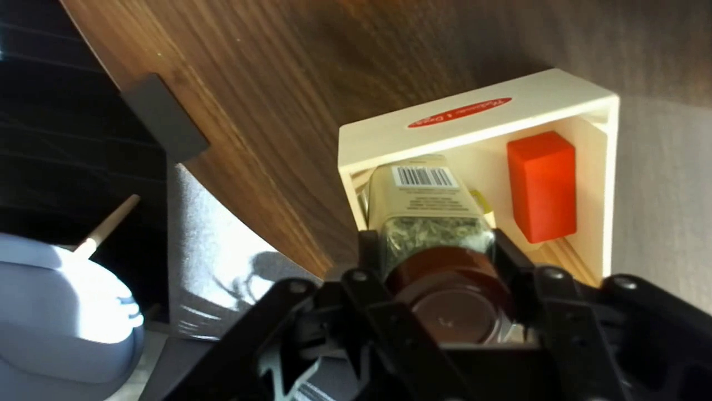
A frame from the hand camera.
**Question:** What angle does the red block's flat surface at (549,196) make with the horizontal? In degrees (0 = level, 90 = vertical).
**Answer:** 5°

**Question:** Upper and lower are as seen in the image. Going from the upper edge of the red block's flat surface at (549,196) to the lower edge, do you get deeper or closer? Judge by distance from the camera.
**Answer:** deeper

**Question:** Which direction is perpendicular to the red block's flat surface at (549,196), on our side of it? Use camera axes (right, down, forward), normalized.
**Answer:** [-0.01, 0.43, -0.90]

